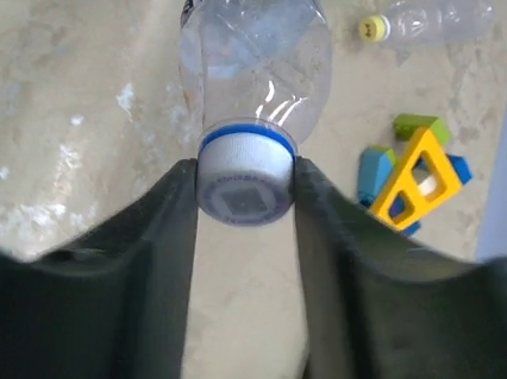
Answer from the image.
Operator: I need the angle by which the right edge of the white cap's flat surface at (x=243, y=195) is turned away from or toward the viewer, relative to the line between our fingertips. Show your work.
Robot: Normal (right, down, forward): [-0.08, 0.75, -0.66]
Line between the fingertips: [1.00, 0.00, 0.01]
Result: 5 deg toward
